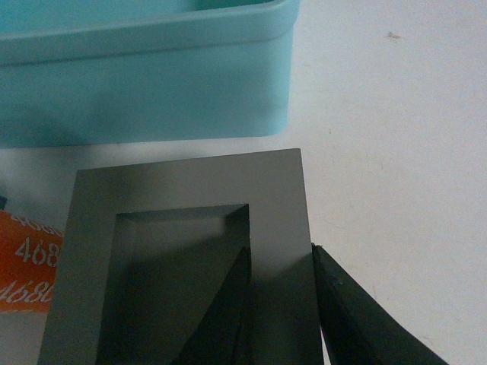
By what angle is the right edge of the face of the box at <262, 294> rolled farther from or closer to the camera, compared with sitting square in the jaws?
Closer by 10°

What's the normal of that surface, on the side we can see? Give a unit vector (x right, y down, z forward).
(-0.17, -0.37, -0.91)

